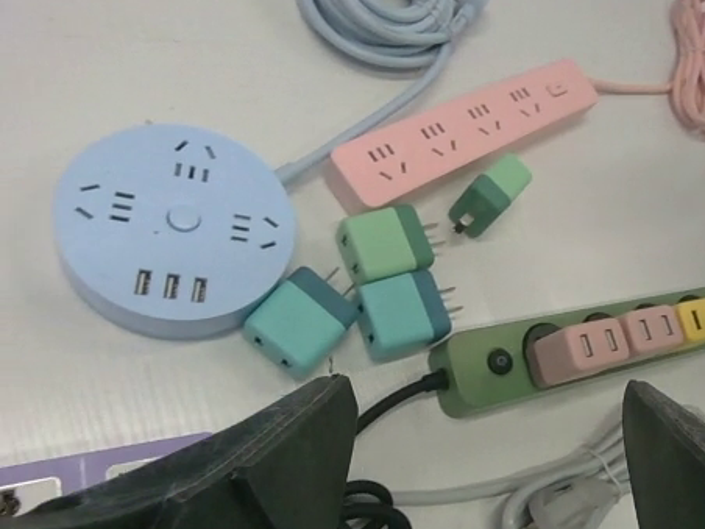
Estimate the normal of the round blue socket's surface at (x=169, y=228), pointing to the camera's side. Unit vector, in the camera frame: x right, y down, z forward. (0.25, -0.38, -0.89)
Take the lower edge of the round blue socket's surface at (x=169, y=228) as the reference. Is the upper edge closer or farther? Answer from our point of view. Farther
